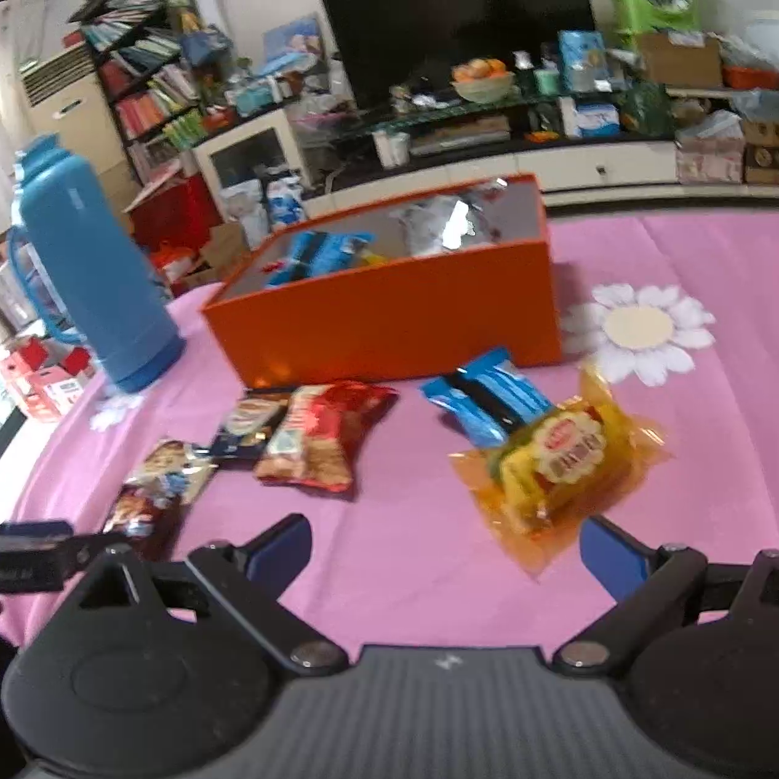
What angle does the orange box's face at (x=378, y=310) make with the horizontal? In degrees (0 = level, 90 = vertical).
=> 90°.
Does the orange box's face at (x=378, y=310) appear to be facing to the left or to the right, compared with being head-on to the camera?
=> To the left.
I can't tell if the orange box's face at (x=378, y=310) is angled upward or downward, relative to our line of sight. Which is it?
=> Downward.
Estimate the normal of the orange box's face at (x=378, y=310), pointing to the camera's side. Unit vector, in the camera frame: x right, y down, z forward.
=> x=-0.21, y=0.67, z=-0.71
